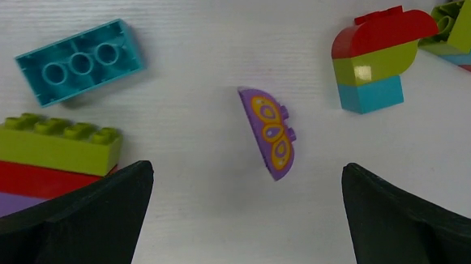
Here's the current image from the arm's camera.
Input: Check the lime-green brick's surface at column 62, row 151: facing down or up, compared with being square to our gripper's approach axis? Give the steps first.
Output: Normal (right, down, forward): x=0.12, y=0.13, z=-0.98
Fingers: x=0.05, y=-0.77, z=0.64
Result: up
